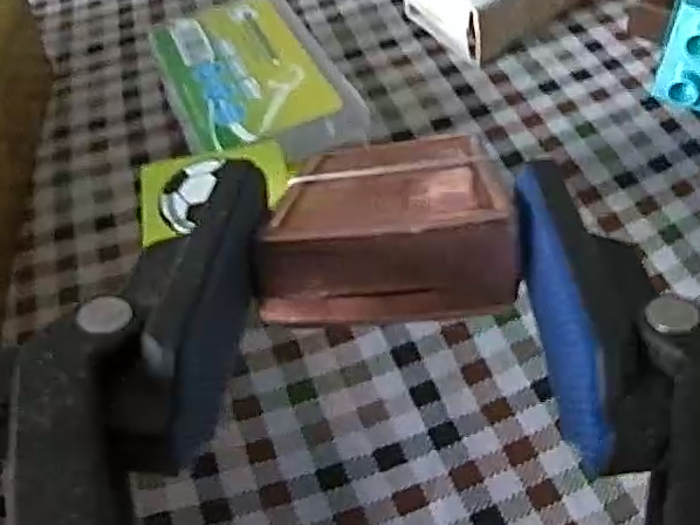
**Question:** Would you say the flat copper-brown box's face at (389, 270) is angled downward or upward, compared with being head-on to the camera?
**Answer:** down

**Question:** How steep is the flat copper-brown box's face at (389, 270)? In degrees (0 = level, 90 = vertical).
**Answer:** 64°

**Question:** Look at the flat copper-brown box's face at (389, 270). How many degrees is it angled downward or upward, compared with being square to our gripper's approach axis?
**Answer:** up by 8°

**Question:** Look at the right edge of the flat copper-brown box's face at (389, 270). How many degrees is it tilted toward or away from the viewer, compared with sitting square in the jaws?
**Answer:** 0°

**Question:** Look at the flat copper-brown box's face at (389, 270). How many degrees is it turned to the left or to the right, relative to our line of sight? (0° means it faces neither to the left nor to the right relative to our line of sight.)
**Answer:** 0°

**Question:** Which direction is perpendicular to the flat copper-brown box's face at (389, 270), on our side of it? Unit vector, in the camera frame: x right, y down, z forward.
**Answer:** x=-0.05, y=0.48, z=-0.88

